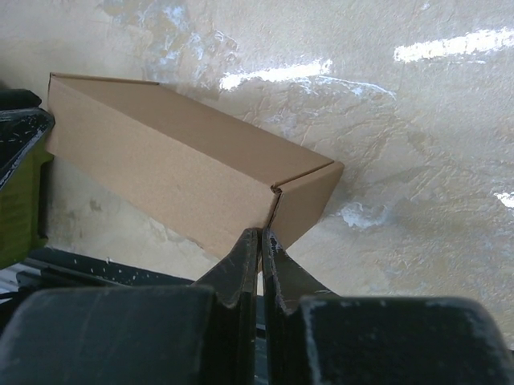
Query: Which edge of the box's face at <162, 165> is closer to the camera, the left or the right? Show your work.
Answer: Normal (right, down, forward): (-0.51, 0.17, -0.84)
Result: right
